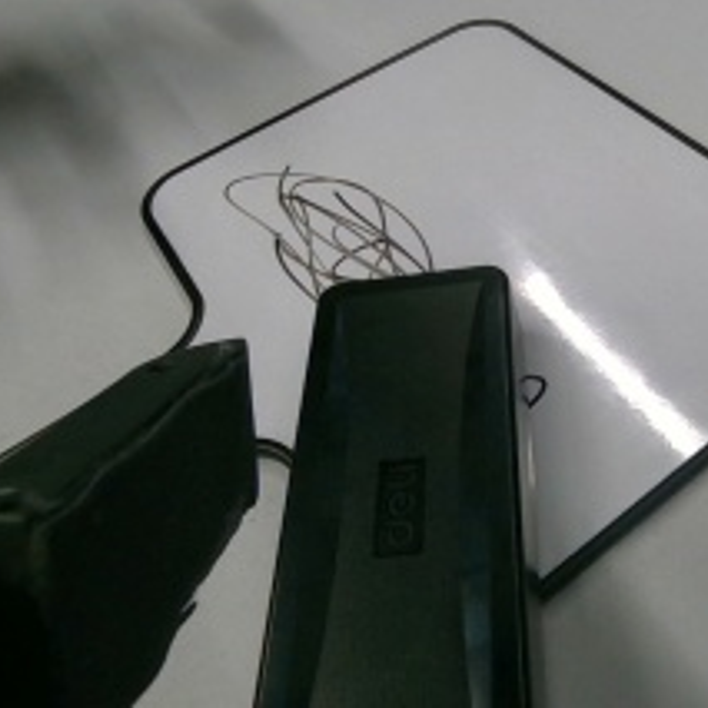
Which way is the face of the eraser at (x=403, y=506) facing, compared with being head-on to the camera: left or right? left
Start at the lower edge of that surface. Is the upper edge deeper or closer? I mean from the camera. deeper
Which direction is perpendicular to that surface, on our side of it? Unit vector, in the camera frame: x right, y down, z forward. (-0.30, -0.56, -0.77)
